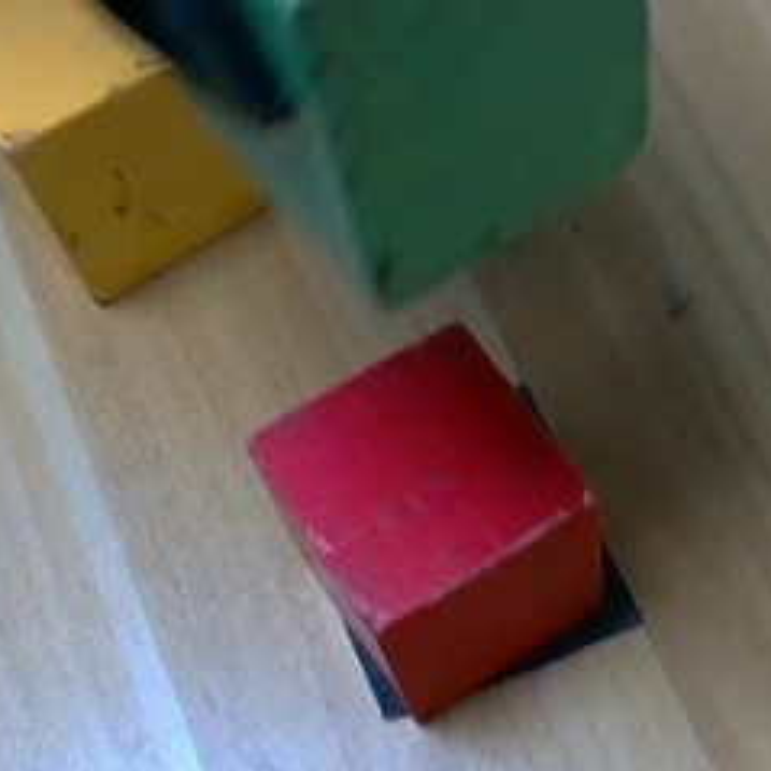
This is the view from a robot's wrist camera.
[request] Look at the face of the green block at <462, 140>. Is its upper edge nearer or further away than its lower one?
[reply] nearer
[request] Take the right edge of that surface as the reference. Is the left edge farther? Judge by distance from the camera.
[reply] no
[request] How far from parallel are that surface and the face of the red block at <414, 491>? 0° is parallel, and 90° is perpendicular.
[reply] 79°
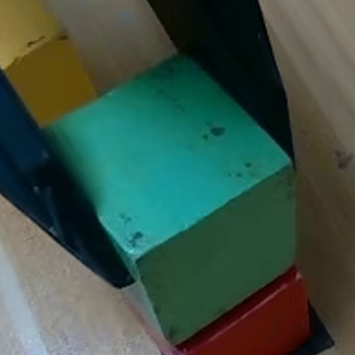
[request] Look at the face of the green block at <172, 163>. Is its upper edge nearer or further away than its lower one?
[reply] further away
